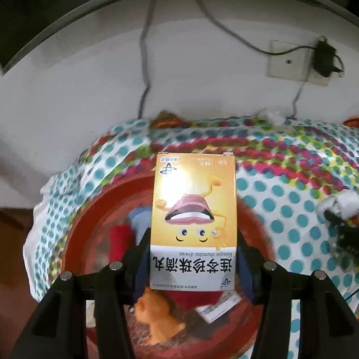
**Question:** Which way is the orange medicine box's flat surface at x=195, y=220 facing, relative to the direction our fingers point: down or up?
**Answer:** up

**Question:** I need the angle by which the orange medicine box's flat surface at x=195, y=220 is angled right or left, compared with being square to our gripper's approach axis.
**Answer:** left by 2 degrees

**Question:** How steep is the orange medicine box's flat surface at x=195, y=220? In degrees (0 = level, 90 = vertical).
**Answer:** 19 degrees

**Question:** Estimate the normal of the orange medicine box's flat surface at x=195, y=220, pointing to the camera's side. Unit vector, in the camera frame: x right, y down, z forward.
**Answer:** [-0.09, -0.24, -0.97]

